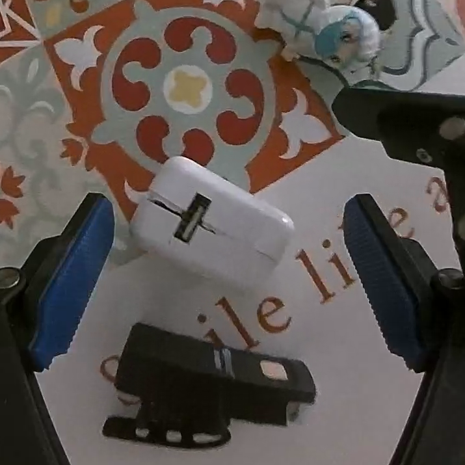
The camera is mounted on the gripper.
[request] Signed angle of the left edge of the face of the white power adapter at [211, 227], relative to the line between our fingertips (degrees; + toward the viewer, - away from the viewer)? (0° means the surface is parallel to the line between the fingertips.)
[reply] 8
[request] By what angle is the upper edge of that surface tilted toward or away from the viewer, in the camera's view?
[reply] toward the viewer by 3°
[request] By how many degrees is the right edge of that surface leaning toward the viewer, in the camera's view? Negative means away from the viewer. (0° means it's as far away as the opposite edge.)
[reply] -6
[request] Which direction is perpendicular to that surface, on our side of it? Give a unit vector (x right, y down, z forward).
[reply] [0.16, 0.07, -0.99]
